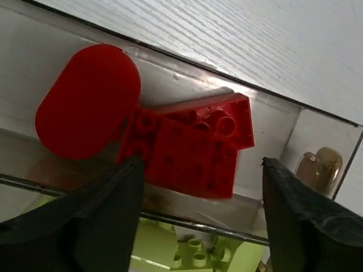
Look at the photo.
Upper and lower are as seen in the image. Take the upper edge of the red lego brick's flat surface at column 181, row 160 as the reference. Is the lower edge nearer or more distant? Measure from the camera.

nearer

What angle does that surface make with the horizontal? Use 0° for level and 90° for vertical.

39°

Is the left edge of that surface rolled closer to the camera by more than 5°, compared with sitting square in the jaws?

yes

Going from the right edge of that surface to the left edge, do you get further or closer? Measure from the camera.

closer

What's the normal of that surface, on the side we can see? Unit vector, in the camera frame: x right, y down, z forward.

(0.29, -0.38, -0.88)

